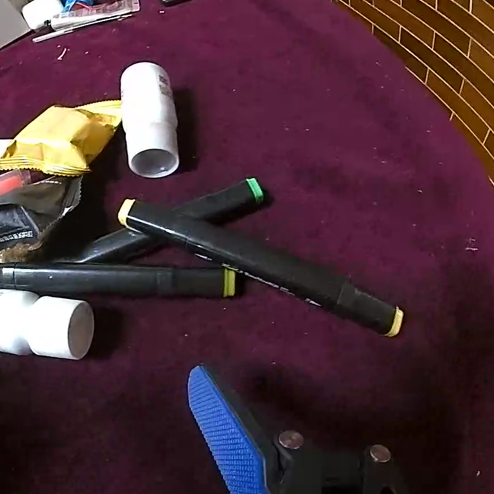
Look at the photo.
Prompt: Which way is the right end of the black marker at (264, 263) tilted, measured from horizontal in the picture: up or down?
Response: down

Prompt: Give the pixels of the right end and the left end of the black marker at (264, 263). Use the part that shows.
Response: (400, 328) and (120, 207)

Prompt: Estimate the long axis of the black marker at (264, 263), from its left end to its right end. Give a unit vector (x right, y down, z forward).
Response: (0.93, 0.36, -0.05)

